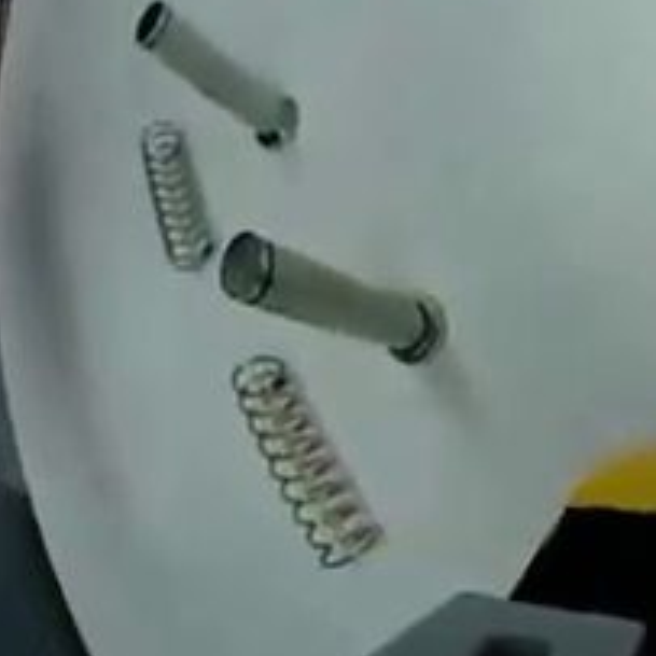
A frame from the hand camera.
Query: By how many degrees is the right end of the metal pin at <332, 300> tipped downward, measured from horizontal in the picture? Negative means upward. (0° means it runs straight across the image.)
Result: 20
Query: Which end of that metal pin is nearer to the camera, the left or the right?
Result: Left
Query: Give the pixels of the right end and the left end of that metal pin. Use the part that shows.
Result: <444, 338> and <222, 256>
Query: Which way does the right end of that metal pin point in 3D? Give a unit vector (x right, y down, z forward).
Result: (0.64, 0.16, 0.75)
